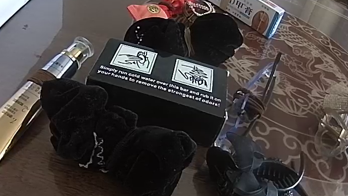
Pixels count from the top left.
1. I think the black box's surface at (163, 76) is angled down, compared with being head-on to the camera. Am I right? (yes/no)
No.
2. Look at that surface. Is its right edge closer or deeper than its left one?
Deeper.
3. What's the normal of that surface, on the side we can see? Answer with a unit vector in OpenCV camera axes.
x=0.23, y=-0.70, z=-0.67
